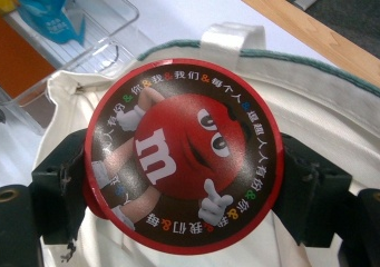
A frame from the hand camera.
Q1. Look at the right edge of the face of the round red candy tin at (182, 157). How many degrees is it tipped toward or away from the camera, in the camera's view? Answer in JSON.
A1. {"direction": "away", "degrees": 6}

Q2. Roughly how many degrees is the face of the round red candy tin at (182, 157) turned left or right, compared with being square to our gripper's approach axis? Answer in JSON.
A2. {"direction": "left", "degrees": 1}

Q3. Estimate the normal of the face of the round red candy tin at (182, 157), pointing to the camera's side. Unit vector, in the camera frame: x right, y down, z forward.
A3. x=0.14, y=-0.17, z=-0.98

